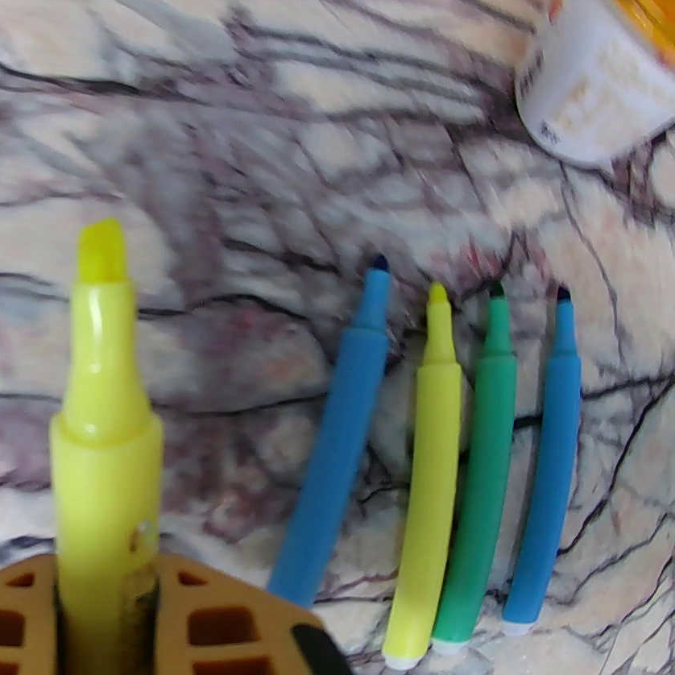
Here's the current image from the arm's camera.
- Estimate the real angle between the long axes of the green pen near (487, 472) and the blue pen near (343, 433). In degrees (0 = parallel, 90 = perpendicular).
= 8 deg
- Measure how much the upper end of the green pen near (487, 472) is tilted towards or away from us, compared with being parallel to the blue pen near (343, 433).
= 2 deg towards
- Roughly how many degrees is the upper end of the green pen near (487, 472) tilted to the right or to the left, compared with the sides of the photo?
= 8 deg right
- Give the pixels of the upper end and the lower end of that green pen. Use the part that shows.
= (497, 283) and (443, 653)
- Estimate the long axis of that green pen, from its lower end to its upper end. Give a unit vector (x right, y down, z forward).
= [0.08, -0.97, 0.23]
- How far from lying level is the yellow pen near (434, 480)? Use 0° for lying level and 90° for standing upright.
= 2 deg
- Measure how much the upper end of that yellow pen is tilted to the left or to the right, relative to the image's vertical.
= 5 deg right
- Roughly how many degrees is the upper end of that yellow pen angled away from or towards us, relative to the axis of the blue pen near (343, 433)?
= 3 deg towards
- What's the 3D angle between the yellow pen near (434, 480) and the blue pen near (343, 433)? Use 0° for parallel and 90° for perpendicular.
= 13 deg
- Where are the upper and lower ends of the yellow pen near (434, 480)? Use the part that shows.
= (436, 282) and (399, 669)
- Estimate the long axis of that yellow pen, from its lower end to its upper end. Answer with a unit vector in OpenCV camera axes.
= [0.00, -0.98, 0.21]
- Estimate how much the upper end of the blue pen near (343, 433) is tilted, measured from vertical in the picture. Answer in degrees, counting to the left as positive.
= -16
